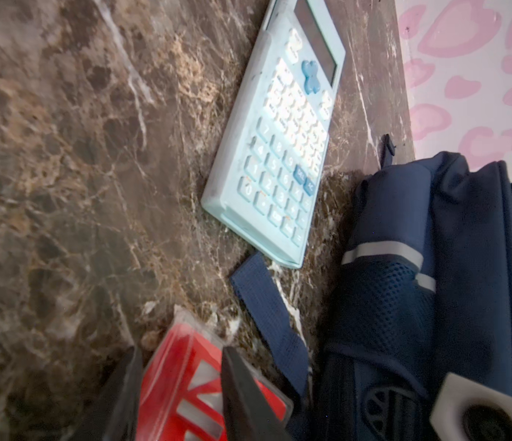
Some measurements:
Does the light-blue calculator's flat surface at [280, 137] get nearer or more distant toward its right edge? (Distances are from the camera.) more distant
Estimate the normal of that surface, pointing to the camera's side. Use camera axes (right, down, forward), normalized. [0.81, 0.00, -0.59]
